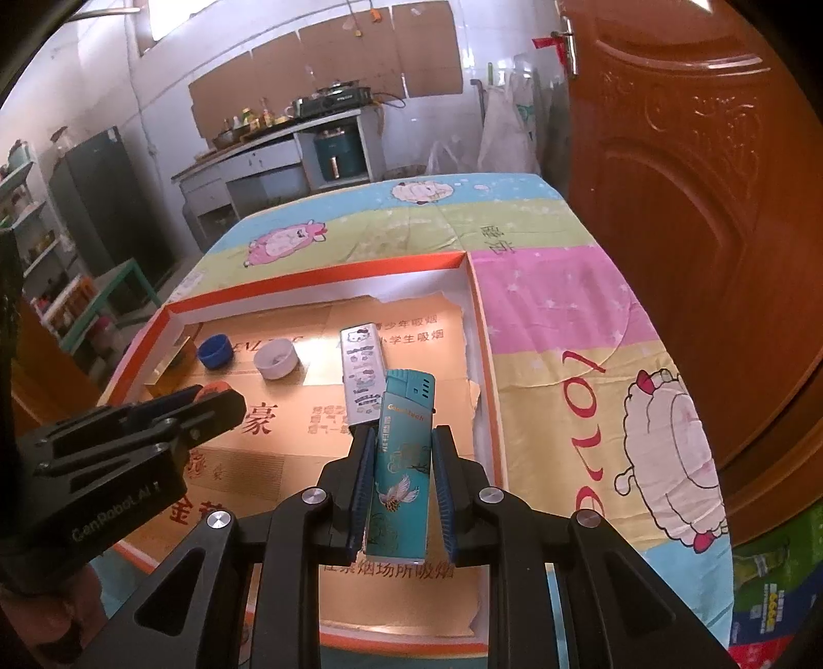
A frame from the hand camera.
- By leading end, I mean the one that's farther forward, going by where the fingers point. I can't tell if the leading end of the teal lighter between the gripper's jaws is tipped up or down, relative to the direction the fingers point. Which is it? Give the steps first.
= Ends: upper (408, 369); lower (397, 562)
Axis, lower to upper (right, down, forward): x=0.04, y=-0.76, z=0.65
Fingers: x=-0.02, y=-0.20, z=0.98
Result: up
